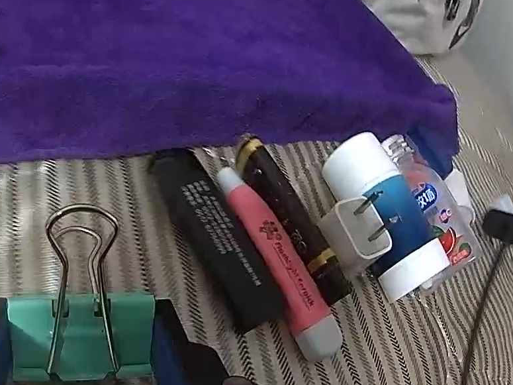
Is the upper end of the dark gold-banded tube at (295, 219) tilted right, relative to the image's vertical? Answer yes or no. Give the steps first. Ends: upper (242, 143); lower (342, 298)
Result: No.
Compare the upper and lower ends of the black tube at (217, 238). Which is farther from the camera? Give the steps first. Ends: upper (163, 150); lower (266, 328)
Axis, lower to upper (right, down, forward): x=-0.54, y=-0.79, z=0.30
Result: The upper end.
